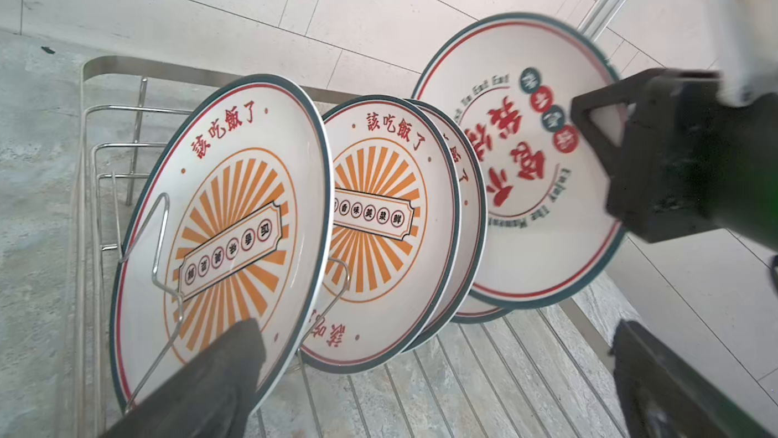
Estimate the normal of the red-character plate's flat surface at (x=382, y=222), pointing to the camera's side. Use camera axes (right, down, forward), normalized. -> x=-0.59, y=-0.16, z=-0.79
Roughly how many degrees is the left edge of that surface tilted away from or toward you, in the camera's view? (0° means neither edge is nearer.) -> 38° away
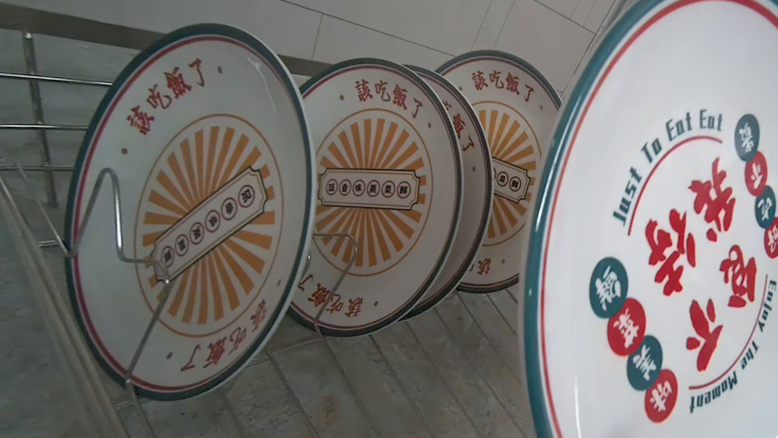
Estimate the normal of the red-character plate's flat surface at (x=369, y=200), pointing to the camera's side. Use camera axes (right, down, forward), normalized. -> x=-0.65, y=-0.15, z=-0.74
